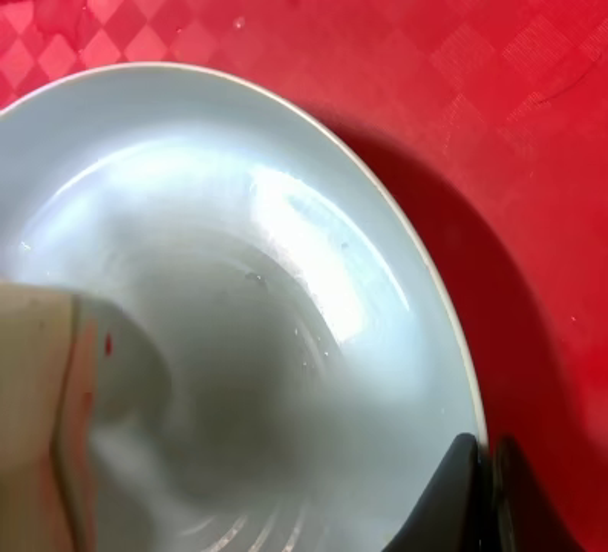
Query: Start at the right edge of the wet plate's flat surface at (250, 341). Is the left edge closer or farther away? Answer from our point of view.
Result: farther away
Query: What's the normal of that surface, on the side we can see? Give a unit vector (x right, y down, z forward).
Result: (-0.58, -0.01, -0.81)
